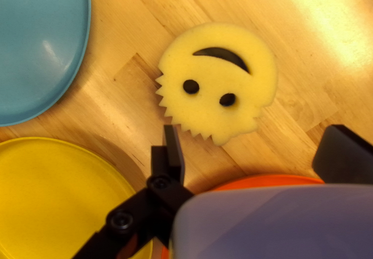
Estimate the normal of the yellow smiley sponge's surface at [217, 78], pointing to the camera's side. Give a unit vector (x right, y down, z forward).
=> [-0.02, 0.28, -0.96]
